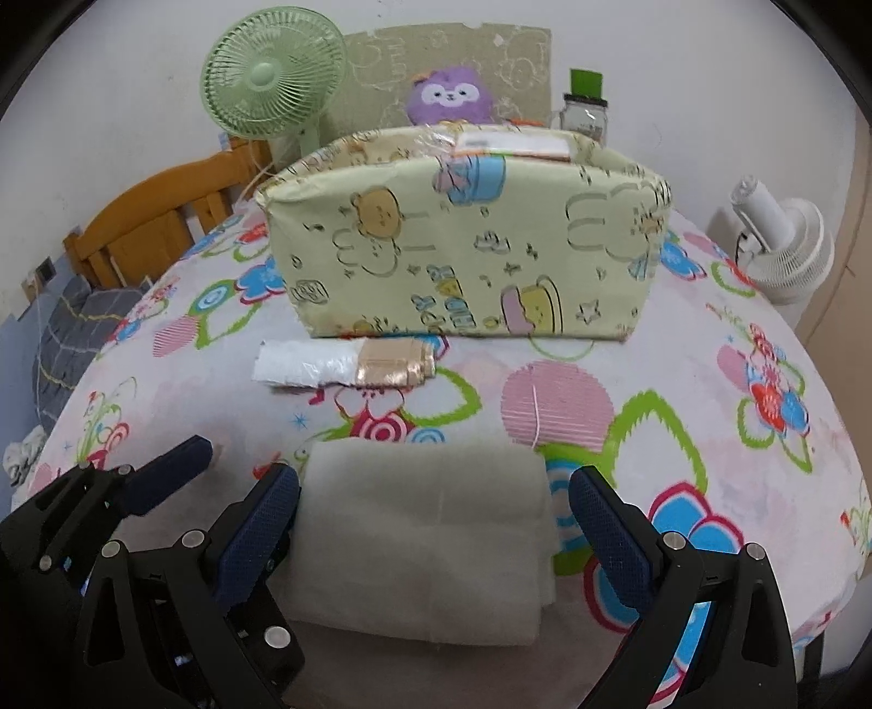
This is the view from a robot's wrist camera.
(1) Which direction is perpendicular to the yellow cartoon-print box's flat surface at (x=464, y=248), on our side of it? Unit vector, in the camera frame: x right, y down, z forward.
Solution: (-0.05, 0.72, -0.69)
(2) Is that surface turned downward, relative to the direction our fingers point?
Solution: yes
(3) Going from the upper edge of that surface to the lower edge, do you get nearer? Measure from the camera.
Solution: no
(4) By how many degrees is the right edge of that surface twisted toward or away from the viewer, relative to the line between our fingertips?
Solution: 3 deg toward the viewer
